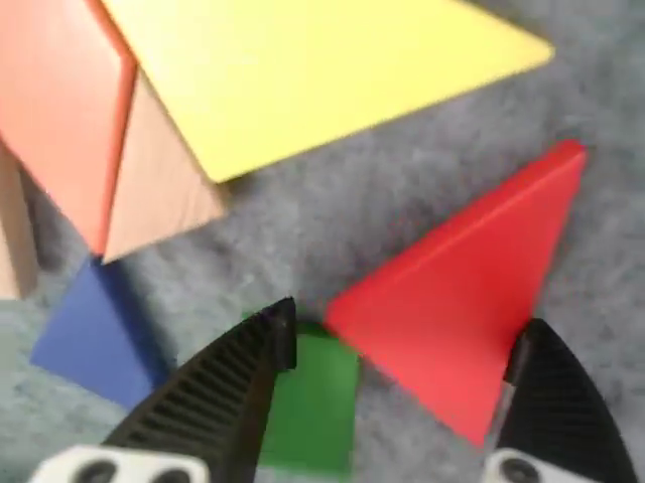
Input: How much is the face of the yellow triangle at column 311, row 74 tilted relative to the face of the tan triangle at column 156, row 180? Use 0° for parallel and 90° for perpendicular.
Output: 2°
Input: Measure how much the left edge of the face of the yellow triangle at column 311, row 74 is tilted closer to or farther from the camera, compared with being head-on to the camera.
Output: farther from the camera by 4°
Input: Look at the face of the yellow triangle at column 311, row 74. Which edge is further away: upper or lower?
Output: the lower edge
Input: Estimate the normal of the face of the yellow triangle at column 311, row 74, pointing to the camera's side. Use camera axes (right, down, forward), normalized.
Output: (-0.06, 0.57, -0.82)
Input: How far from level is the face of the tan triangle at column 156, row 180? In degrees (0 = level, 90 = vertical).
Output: 3°
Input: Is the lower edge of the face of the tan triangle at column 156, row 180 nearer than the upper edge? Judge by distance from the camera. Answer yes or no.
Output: no
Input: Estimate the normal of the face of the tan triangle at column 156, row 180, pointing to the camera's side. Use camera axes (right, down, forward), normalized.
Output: (-0.05, 0.53, -0.84)
